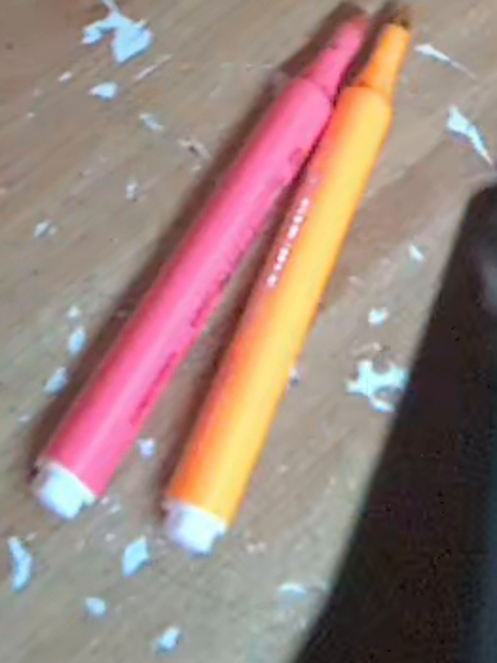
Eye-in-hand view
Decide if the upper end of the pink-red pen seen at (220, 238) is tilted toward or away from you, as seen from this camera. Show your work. Ends: upper (361, 15); lower (48, 508)
Axis, lower to upper (right, down, forward): [0.54, -0.82, 0.18]
Result: Away.
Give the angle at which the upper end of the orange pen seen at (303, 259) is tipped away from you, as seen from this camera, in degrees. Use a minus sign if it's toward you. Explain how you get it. Ends: upper (403, 19); lower (182, 548)
Axis, lower to upper (right, down, forward): [0.41, -0.89, 0.19]
Result: 14
